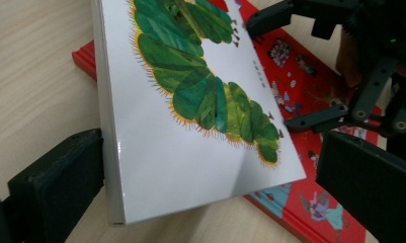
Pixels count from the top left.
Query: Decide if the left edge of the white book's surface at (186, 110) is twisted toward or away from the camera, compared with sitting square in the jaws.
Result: Toward the camera.
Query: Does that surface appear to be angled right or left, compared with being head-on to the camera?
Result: Right.
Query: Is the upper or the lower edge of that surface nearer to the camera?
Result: The lower edge.
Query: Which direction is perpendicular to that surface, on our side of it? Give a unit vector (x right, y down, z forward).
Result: [0.63, -0.40, -0.67]
